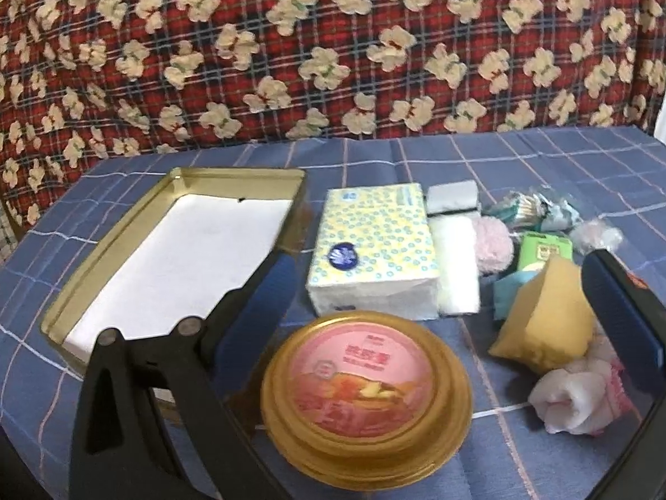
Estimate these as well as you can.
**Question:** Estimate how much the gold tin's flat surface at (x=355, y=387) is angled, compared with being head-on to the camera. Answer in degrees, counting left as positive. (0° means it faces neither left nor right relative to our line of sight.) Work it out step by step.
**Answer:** Normal (right, down, forward): (-0.11, -0.77, -0.63)
Result: 7

